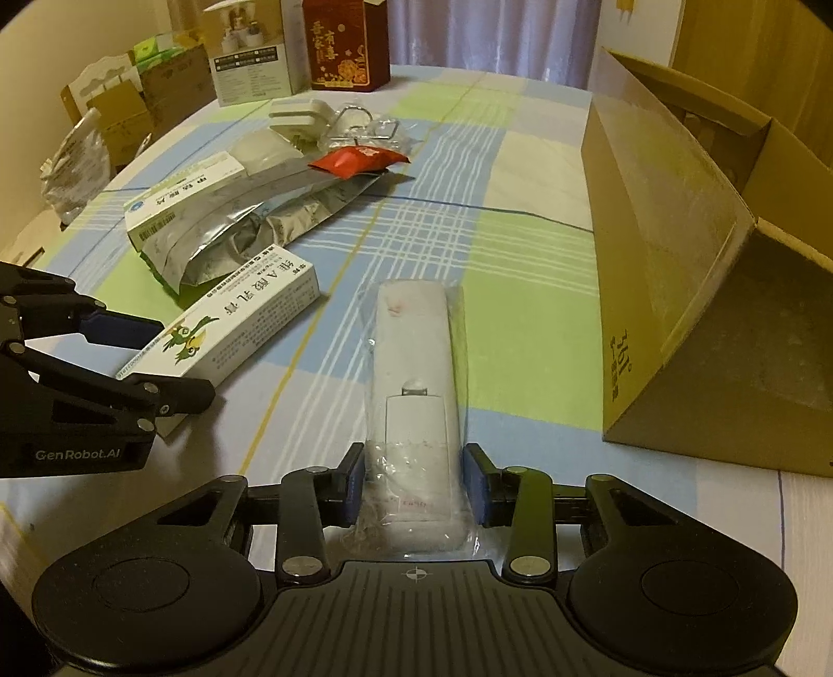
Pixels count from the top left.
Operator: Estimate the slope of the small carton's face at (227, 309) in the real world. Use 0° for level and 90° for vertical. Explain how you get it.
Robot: Normal (right, down, forward): [0.02, -0.61, -0.79]
Up: [0.00, -0.60, -0.80]
Result: 1°.
